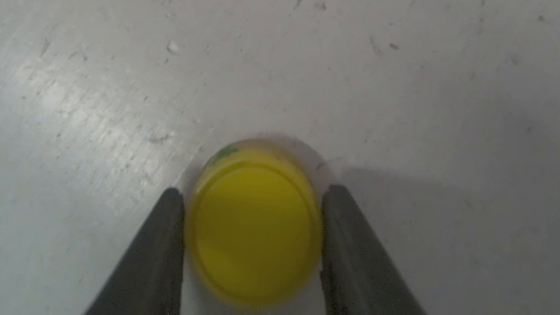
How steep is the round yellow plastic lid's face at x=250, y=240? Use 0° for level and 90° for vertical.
3°
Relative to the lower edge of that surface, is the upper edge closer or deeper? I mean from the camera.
closer
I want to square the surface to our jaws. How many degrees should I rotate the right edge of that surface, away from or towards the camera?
turn it 1° away from the camera
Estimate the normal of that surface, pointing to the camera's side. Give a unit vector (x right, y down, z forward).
[0.10, 0.21, -0.97]
